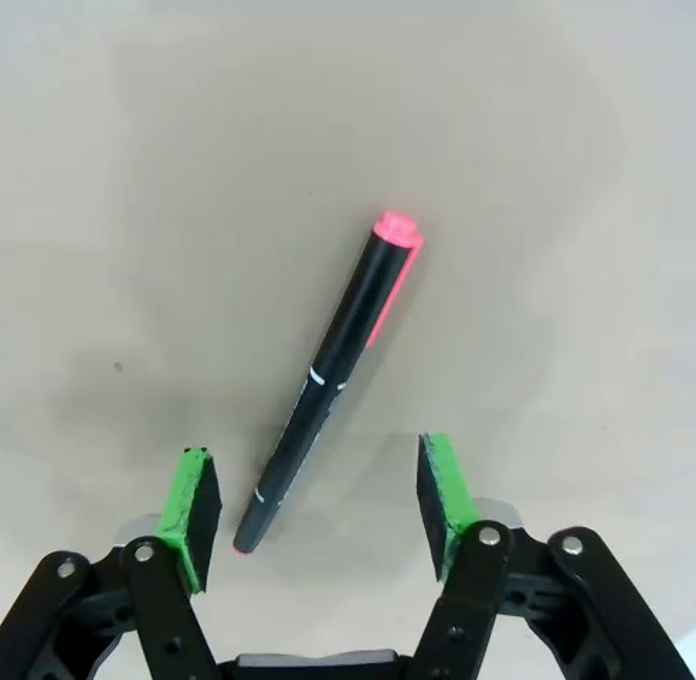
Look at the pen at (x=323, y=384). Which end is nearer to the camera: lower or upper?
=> upper
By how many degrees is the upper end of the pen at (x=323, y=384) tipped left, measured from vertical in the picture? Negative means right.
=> -26
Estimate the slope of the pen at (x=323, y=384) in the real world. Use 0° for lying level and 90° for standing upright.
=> 0°
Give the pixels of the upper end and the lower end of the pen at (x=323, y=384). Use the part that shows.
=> (x=406, y=216) and (x=239, y=551)
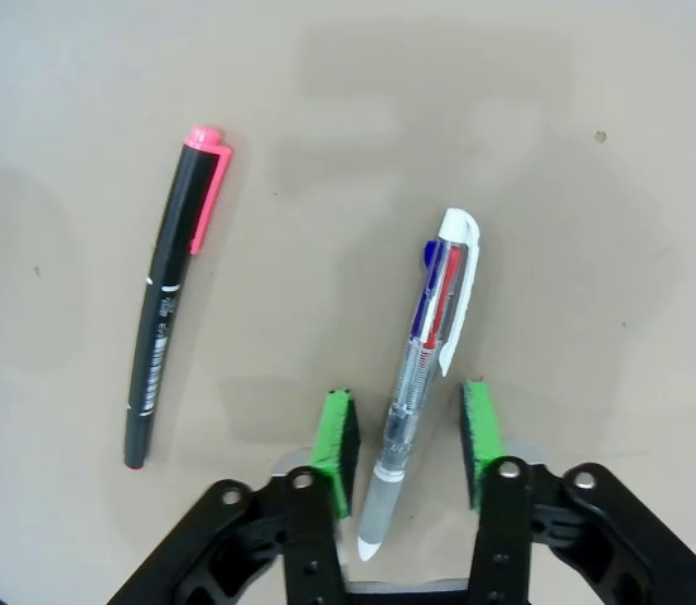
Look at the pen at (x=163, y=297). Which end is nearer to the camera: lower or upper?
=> upper
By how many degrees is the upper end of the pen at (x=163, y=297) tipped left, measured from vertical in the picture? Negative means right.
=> -13
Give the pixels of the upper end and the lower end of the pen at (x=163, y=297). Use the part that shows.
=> (x=214, y=130) and (x=134, y=468)
